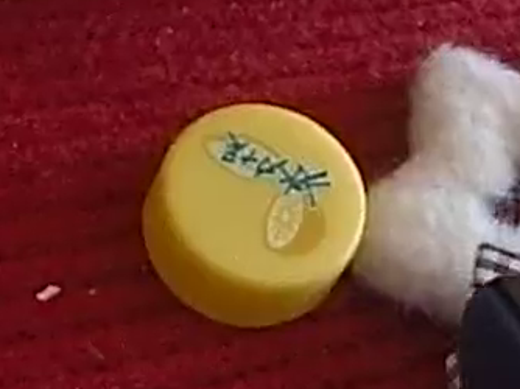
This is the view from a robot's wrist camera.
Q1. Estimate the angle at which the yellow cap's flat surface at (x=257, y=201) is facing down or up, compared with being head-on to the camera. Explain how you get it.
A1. Normal (right, down, forward): (0.28, -0.46, -0.84)
Result: 28 degrees up

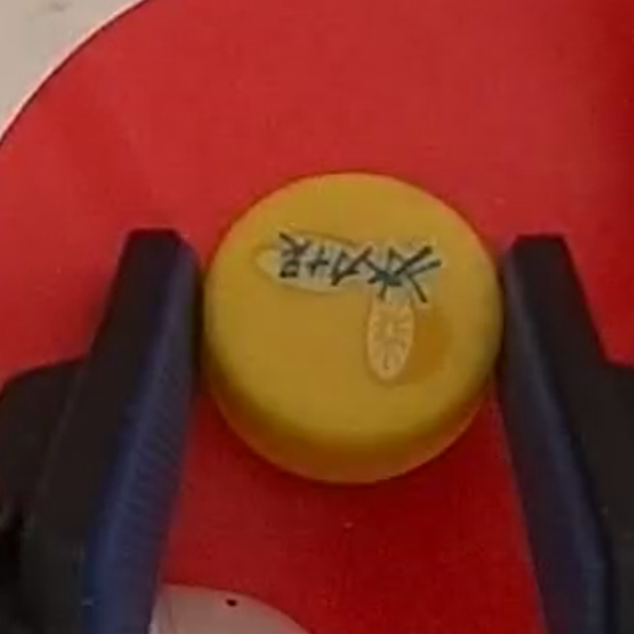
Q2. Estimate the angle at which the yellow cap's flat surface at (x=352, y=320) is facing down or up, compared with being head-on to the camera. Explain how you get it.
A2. Normal (right, down, forward): (0.04, -0.28, -0.96)
Result: 16 degrees up

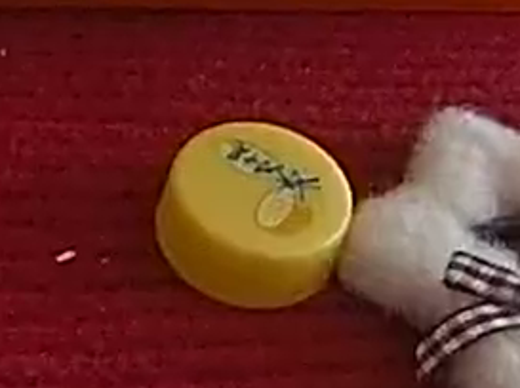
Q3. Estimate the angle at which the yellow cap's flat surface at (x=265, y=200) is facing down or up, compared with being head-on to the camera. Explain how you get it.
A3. Normal (right, down, forward): (0.25, -0.64, -0.73)
Result: 41 degrees up

